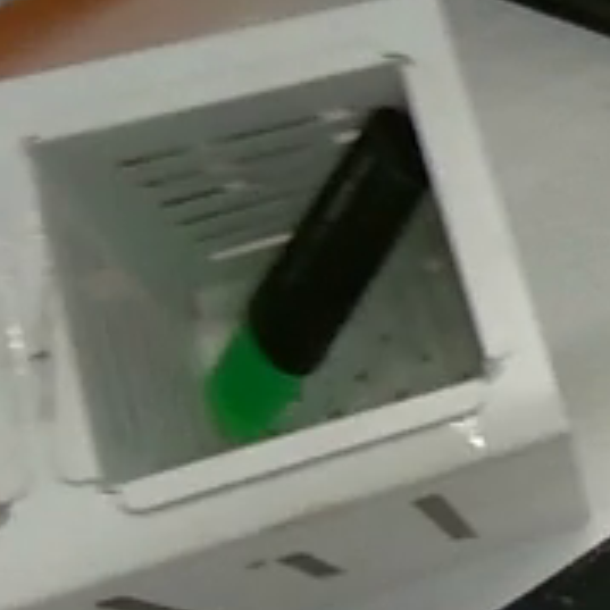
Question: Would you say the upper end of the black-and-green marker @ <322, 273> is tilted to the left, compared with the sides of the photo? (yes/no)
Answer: no

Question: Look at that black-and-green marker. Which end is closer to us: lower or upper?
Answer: the upper end

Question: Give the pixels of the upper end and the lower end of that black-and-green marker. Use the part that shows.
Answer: <418, 118> and <222, 436>

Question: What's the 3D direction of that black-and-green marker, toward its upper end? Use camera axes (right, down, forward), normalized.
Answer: (0.36, -0.64, -0.68)

